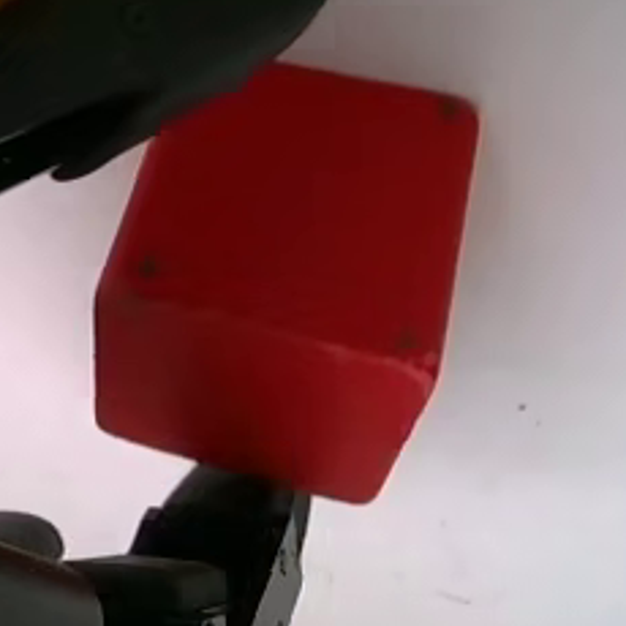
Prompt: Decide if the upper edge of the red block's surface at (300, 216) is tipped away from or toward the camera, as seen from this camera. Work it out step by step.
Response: Normal (right, down, forward): [0.16, -0.47, -0.87]
Result: Away.

